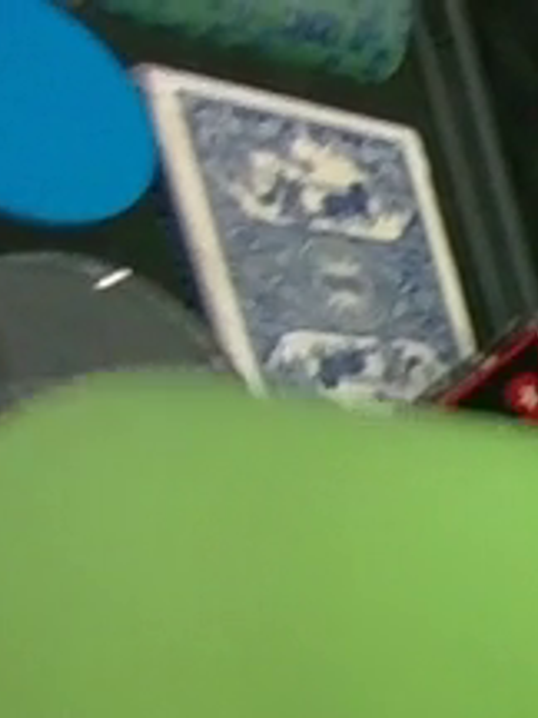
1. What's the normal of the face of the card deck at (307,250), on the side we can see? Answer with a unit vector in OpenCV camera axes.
(0.52, -0.28, -0.80)
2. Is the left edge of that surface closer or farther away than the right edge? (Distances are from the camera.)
Closer.
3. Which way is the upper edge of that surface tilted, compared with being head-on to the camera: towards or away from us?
Away from us.
